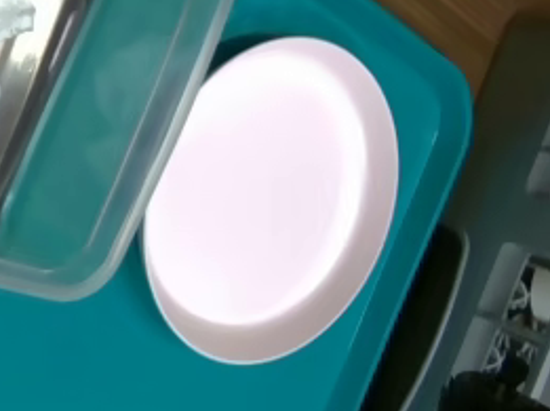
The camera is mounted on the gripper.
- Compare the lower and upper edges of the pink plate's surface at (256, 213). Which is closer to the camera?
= The upper edge.
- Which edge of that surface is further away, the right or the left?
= The right edge.
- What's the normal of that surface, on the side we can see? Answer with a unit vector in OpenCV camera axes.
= (0.66, 0.25, -0.70)
